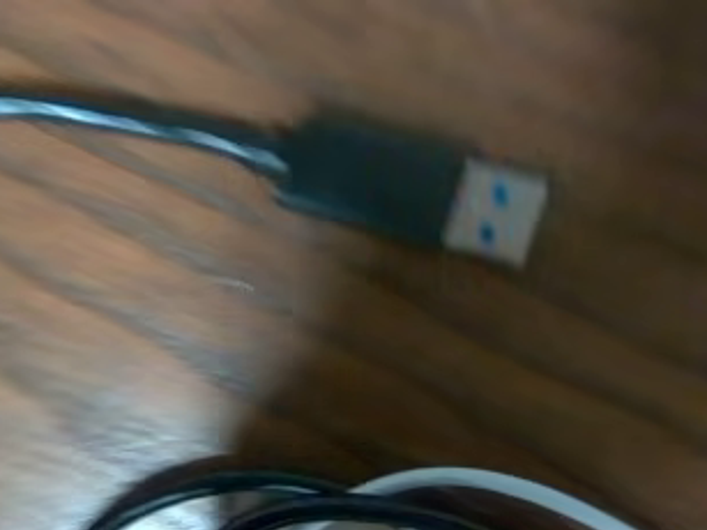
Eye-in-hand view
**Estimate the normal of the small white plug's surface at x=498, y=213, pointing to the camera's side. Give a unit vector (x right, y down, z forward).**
[-0.01, -0.08, -1.00]

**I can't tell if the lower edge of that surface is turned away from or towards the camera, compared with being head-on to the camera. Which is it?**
towards

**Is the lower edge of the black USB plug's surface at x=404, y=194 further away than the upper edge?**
no

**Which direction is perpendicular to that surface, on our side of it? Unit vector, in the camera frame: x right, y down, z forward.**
[-0.01, -0.08, -1.00]

